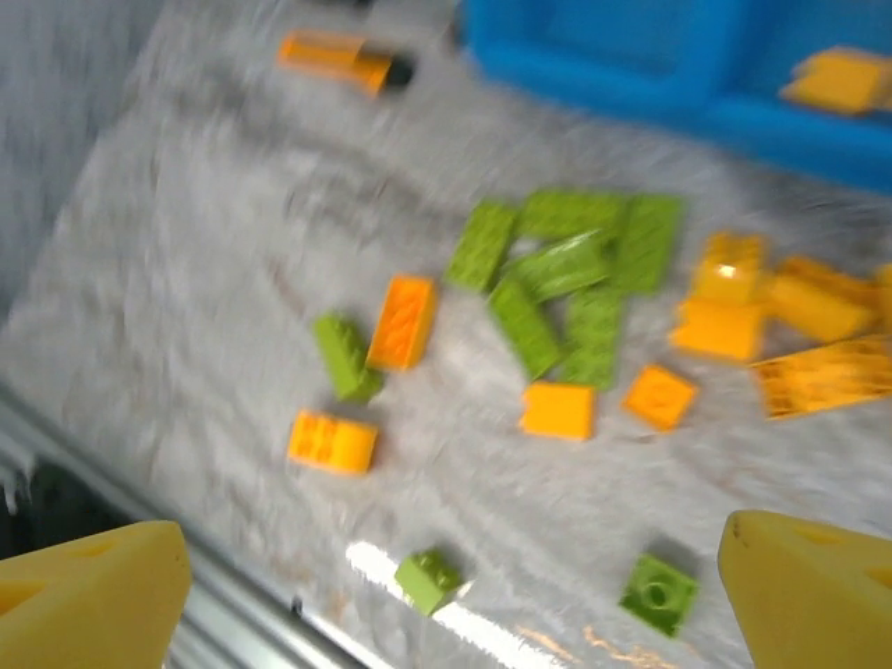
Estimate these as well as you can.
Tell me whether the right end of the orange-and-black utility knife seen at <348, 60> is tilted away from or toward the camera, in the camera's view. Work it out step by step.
Ends: right <413, 77>; left <279, 43>
Axis, left to right (right, down, forward): [0.77, 0.42, -0.48]
Result: toward the camera
